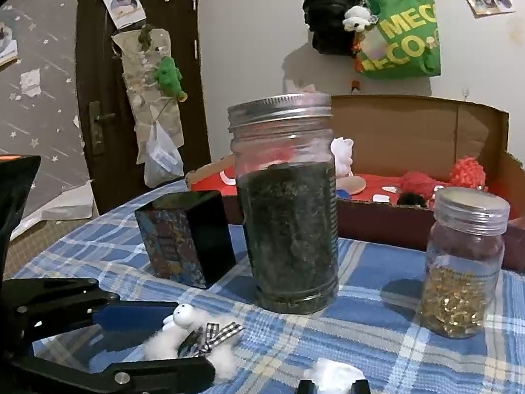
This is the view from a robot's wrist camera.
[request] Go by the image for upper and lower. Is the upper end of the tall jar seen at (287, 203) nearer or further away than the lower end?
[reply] nearer
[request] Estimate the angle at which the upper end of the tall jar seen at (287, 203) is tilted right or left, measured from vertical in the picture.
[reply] left by 5°
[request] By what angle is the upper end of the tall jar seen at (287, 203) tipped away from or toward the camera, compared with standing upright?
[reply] away from the camera by 1°
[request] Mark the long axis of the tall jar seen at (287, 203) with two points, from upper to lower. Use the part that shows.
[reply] (280, 94) and (297, 314)
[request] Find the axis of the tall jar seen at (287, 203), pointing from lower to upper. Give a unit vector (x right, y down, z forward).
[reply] (-0.12, -0.96, -0.25)
